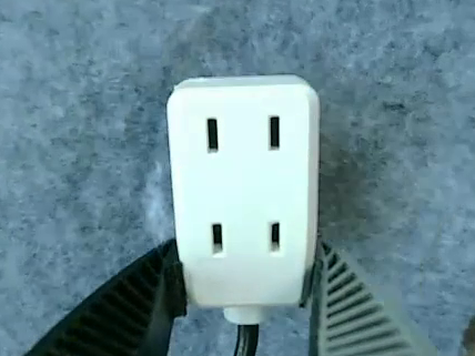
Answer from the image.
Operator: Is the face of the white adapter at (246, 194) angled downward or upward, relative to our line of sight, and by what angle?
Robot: Down by 22 deg
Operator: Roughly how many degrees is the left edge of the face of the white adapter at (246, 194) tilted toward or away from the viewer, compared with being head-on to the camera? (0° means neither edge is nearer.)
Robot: Away by 1 deg
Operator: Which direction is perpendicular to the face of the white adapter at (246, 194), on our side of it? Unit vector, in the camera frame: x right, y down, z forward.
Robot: x=-0.04, y=0.35, z=-0.94
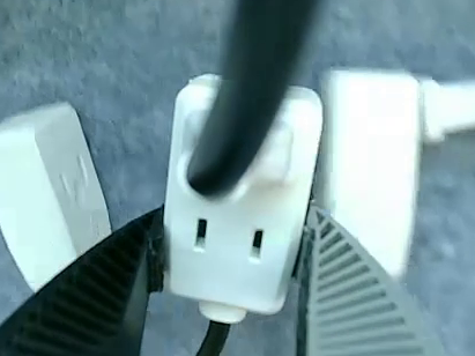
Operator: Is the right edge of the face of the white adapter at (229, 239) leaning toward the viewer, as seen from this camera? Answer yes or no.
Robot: Yes
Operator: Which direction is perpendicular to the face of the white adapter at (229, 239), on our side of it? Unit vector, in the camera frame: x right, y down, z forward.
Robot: x=-0.14, y=0.35, z=-0.93
